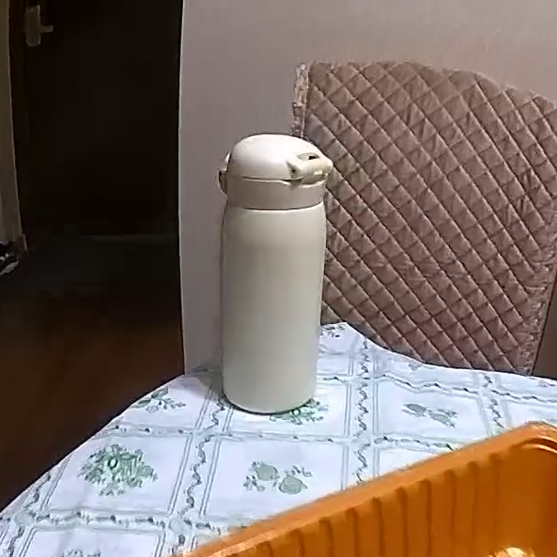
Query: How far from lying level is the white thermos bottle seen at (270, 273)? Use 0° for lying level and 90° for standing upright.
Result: 89°
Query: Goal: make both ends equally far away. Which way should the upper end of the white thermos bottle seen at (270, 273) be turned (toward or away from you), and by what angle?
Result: turn it 23° away from me
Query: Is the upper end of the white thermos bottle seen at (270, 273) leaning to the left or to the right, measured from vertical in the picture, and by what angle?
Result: 4° right
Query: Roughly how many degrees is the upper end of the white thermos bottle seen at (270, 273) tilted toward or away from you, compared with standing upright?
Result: 0°
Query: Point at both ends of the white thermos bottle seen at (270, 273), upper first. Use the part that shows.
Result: (281, 134) and (263, 414)
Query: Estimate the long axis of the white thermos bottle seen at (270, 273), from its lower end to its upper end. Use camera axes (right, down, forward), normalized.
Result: (0.05, -0.92, -0.38)
